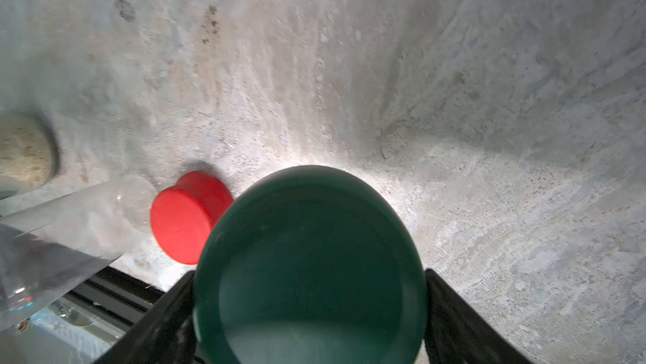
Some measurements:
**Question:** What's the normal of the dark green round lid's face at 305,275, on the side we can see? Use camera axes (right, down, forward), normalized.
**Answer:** (0.02, 0.15, -0.99)

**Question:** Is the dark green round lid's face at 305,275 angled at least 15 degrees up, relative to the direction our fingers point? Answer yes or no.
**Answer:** Yes.

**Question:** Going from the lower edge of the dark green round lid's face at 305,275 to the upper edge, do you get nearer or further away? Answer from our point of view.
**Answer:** Nearer.

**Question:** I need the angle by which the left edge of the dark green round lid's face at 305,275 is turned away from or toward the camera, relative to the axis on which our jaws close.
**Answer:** 2 degrees away.

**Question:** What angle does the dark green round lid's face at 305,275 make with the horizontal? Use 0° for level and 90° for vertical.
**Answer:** 17 degrees.

